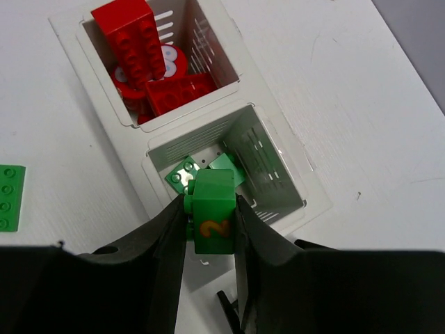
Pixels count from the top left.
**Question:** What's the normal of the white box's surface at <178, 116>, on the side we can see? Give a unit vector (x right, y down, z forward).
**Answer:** x=0.16, y=-0.14, z=-0.98

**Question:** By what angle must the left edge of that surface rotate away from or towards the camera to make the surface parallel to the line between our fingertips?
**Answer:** turn it away from the camera by 9 deg

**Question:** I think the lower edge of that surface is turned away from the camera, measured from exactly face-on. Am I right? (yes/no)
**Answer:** no

